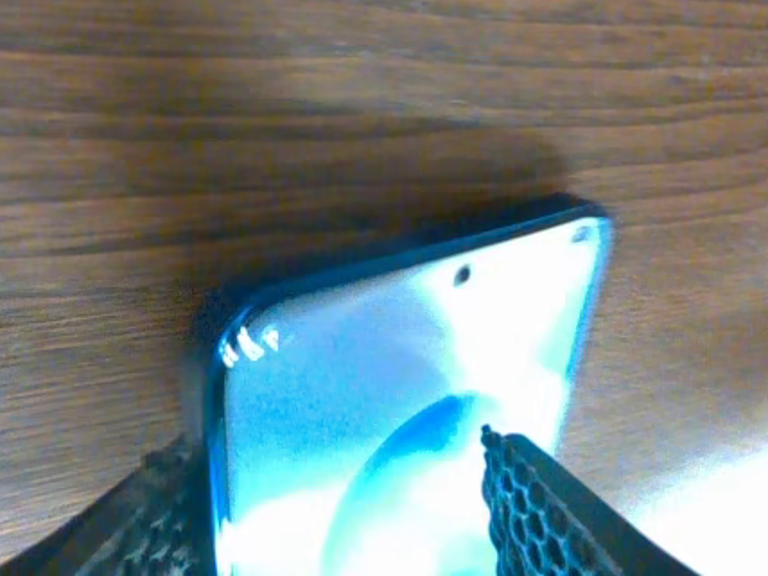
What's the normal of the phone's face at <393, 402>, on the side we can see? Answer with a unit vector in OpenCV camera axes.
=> [0.43, 0.43, -0.80]
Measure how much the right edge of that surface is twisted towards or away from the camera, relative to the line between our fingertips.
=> Away from the camera by 24°.
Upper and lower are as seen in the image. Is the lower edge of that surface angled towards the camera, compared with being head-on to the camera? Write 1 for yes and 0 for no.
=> 0
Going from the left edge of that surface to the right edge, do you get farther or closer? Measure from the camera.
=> Farther.
